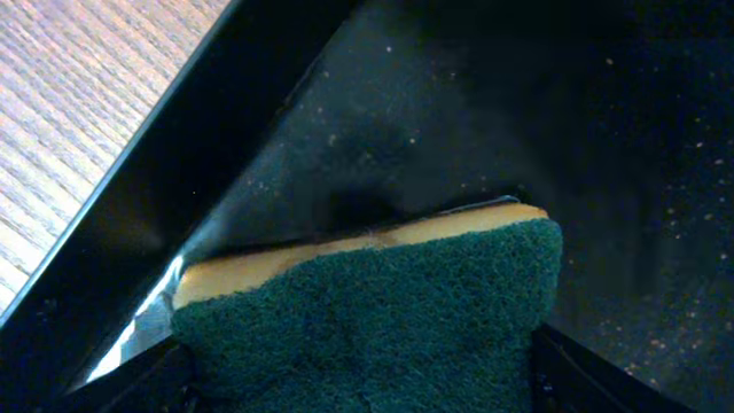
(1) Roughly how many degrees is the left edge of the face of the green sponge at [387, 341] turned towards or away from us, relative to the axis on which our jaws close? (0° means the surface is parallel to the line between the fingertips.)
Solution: 4 degrees towards
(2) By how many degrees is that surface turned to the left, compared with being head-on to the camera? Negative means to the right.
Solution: -7
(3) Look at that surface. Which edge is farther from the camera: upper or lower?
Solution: lower
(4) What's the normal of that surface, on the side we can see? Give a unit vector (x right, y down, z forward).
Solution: x=0.05, y=0.19, z=-0.98
